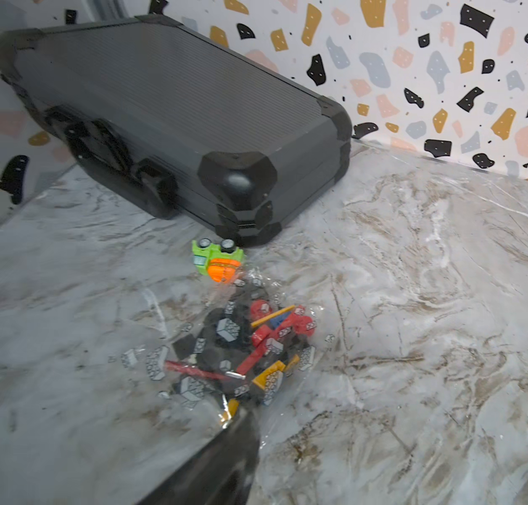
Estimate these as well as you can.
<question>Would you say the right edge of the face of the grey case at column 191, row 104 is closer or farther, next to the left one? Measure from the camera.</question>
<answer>closer</answer>
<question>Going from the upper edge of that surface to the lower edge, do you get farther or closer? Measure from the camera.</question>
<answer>closer</answer>
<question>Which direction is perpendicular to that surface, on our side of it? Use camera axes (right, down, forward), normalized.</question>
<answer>x=-0.11, y=-0.65, z=-0.75</answer>
